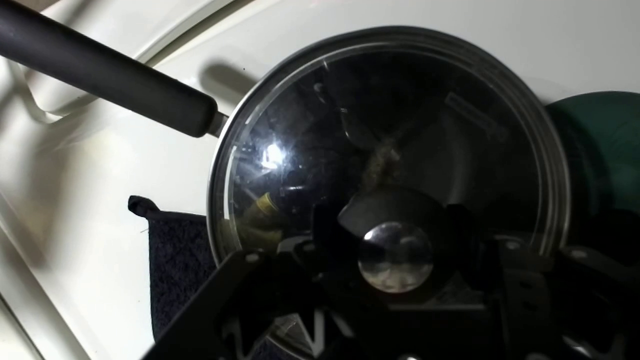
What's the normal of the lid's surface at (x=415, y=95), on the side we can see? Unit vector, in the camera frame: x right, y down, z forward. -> [-0.06, 0.16, -0.99]
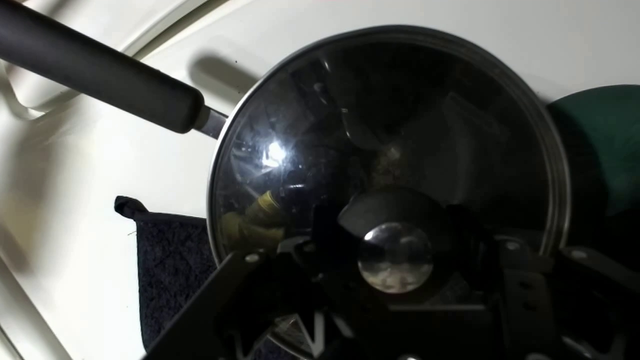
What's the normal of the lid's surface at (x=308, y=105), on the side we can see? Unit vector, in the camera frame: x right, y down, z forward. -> [-0.04, 0.04, -1.00]
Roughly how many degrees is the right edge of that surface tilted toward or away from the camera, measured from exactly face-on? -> 4 degrees toward the camera.
